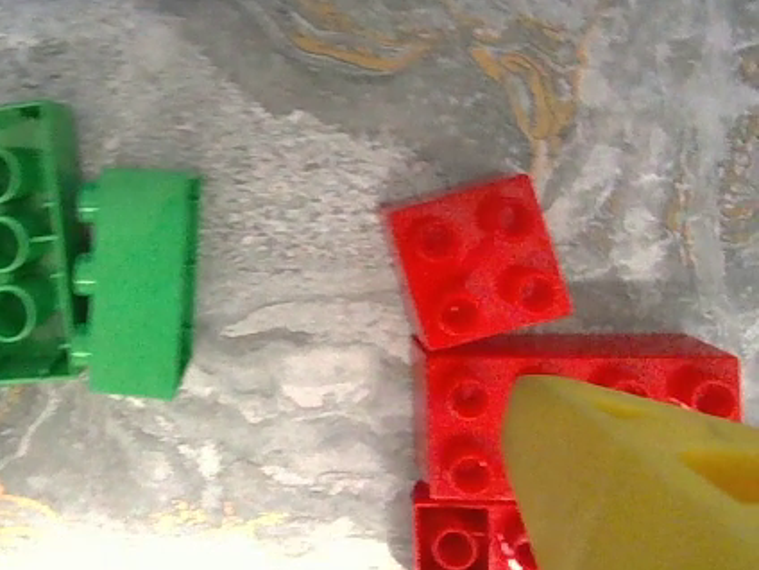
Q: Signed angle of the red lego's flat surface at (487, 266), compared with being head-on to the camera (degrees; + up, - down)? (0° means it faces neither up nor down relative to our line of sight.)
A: -9
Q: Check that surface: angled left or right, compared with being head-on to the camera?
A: Right
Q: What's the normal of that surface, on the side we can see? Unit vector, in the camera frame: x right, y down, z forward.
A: (0.16, 0.18, -0.97)
